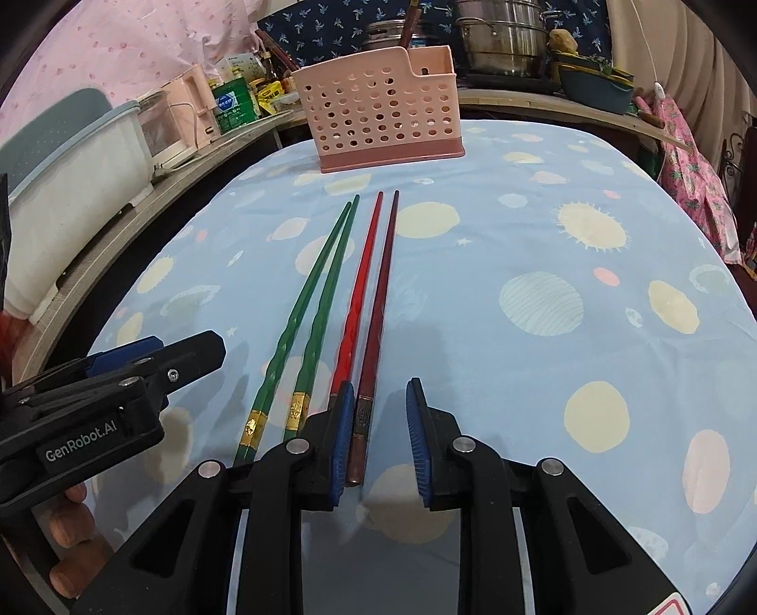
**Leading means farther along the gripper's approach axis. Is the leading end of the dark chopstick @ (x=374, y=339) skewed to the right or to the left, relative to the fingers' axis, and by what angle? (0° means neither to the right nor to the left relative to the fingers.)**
Right by 8 degrees

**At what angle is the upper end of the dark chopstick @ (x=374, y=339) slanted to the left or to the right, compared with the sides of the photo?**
Right by 9 degrees

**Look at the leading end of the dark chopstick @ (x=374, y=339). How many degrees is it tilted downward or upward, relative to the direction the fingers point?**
Up by 35 degrees

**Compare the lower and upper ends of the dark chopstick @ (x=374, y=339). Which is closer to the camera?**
Lower

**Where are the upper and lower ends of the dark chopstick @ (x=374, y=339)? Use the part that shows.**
(x=396, y=190) and (x=352, y=487)

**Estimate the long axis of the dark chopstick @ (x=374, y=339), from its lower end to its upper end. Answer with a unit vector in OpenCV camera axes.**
x=0.11, y=-0.74, z=0.67

